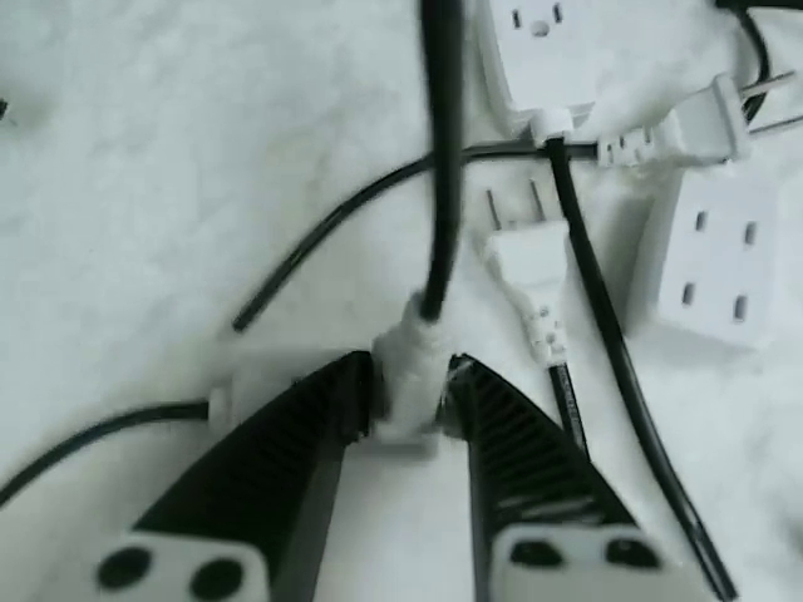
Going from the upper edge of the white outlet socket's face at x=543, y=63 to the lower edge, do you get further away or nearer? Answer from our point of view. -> nearer
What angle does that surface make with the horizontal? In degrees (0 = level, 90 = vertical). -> 5°
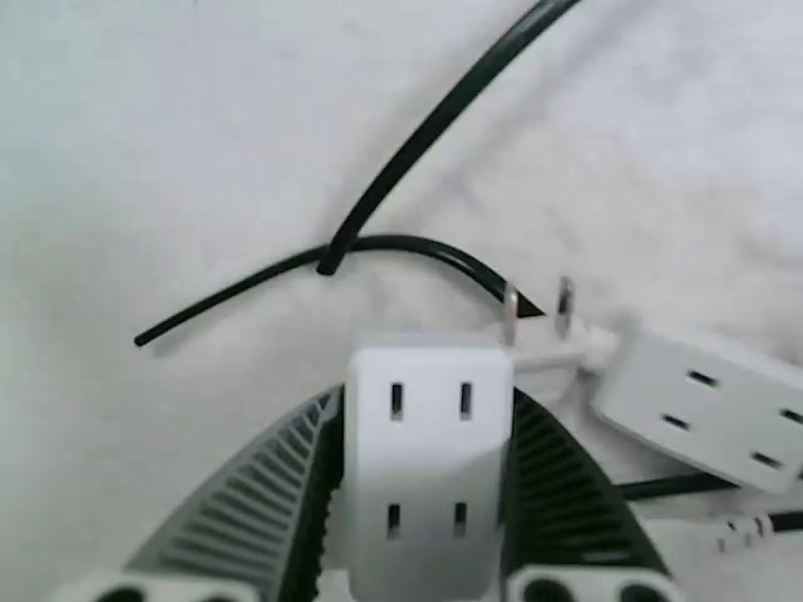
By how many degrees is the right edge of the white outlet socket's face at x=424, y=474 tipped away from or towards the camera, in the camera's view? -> 3° away from the camera
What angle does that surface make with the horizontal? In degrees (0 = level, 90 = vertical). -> 14°
